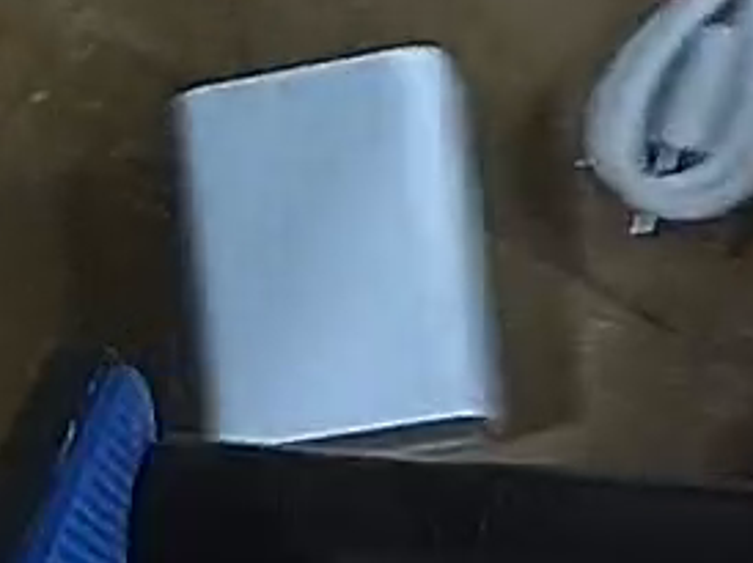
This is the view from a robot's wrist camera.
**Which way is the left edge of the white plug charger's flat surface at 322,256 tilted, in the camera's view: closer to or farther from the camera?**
farther from the camera

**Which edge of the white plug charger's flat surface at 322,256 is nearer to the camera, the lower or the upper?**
the lower edge

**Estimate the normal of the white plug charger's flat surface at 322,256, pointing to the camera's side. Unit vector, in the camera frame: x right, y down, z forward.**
x=-0.18, y=-0.24, z=-0.95

